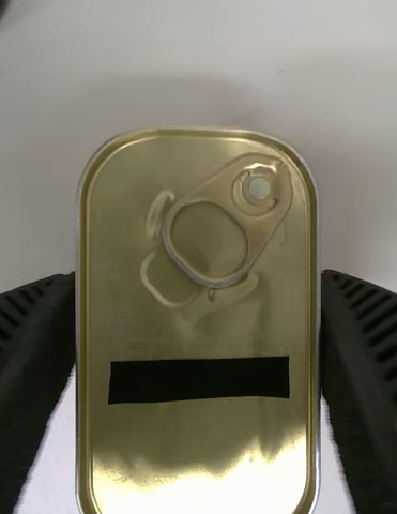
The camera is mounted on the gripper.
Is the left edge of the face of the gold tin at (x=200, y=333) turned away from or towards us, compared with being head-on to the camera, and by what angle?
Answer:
Away from us by 1 degree.
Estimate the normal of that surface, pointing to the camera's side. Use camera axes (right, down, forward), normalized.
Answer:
x=-0.03, y=-0.02, z=-1.00
